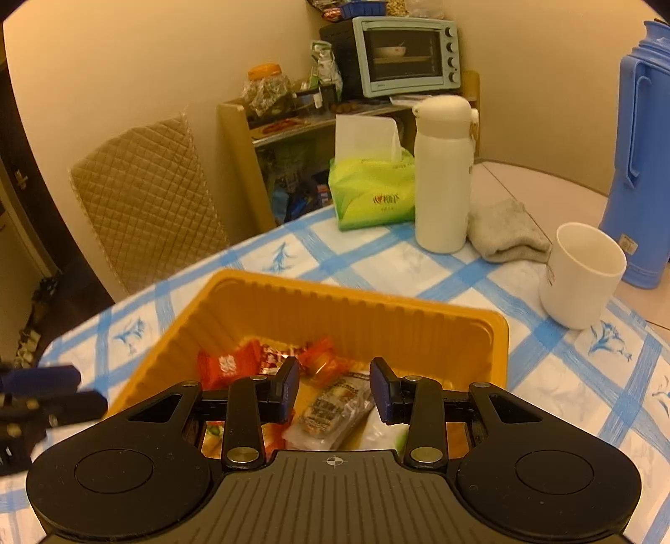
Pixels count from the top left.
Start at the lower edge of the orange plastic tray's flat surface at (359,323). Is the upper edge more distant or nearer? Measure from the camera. Nearer
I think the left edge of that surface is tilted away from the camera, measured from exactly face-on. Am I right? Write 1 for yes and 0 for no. 1
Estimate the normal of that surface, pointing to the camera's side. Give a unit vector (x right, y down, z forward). (-0.40, 0.42, -0.82)
